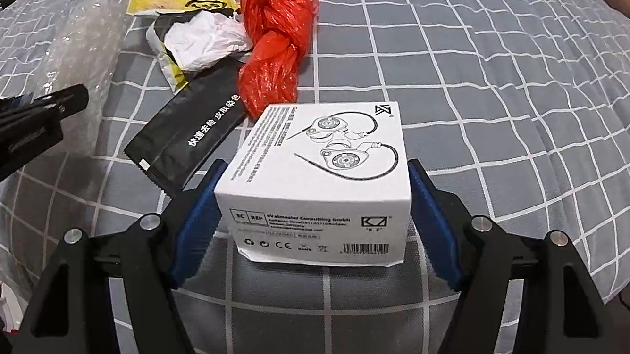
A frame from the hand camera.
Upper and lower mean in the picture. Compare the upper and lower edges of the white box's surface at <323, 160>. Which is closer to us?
lower
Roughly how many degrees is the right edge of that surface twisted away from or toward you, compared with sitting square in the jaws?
5° toward
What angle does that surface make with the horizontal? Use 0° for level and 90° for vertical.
20°
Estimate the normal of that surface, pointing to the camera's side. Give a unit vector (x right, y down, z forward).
x=-0.09, y=-0.69, z=-0.72
